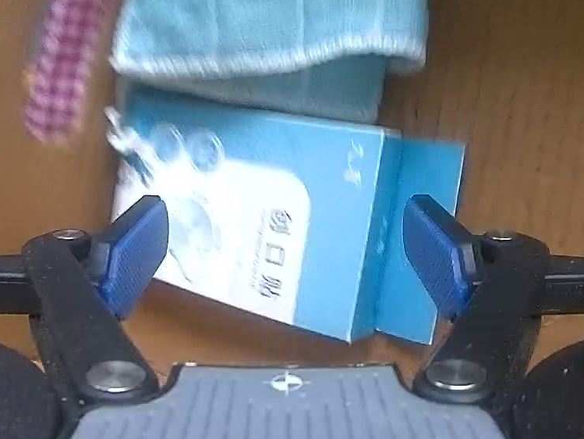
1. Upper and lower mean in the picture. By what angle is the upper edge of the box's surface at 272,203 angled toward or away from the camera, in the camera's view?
Toward by 1 degree
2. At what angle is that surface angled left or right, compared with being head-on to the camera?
Left by 28 degrees
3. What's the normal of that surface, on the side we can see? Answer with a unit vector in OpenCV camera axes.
x=-0.44, y=0.04, z=-0.90
